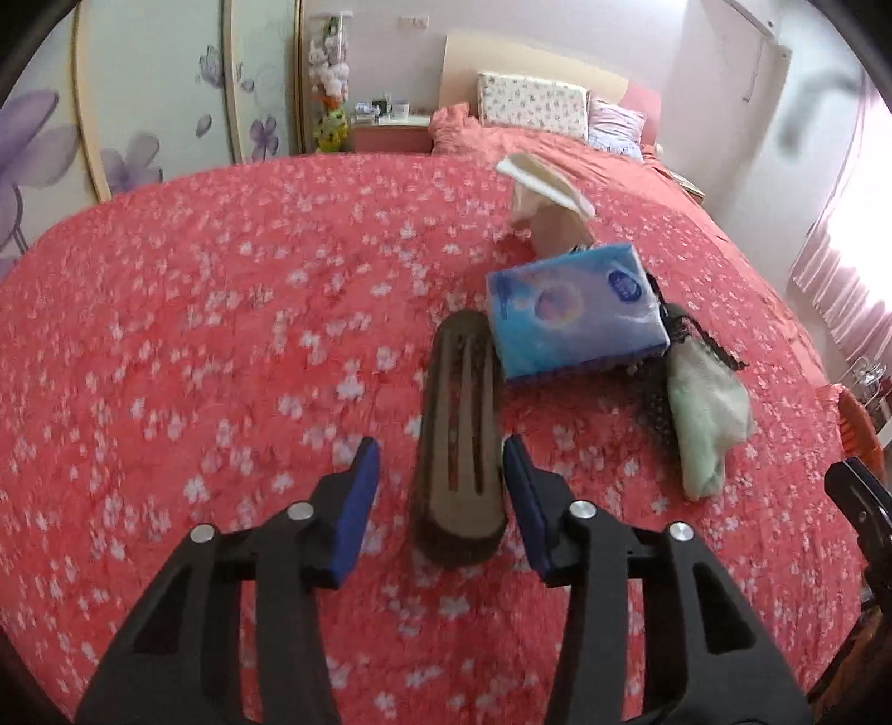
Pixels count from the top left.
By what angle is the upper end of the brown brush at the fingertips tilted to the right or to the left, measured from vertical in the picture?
To the right by 3°
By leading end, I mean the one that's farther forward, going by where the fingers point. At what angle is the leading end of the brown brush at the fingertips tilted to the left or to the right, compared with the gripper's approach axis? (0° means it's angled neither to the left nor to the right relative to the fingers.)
To the right by 5°
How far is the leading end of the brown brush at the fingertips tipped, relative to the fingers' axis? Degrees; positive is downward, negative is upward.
-30
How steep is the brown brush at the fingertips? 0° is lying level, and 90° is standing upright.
6°
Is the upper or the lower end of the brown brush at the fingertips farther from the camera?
The upper end
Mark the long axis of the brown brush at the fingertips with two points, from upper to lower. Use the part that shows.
<465, 309> and <451, 568>
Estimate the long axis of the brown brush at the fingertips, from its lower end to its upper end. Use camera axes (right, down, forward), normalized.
x=0.07, y=-0.70, z=0.71
